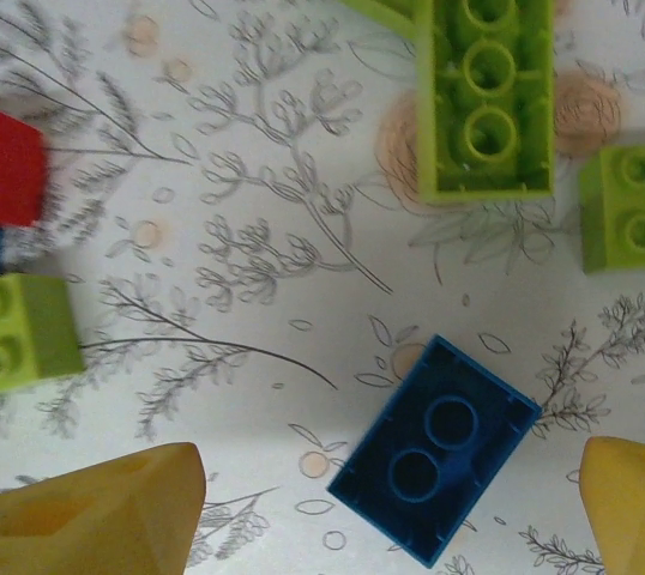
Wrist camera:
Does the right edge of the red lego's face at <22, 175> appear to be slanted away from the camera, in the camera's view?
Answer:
Yes.
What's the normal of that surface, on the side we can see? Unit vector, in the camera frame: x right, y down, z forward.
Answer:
x=0.98, y=0.08, z=-0.18
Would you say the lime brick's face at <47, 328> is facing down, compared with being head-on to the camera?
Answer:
No.
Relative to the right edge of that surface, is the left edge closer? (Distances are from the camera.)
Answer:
Yes.
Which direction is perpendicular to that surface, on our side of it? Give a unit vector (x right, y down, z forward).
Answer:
x=0.94, y=-0.27, z=-0.19
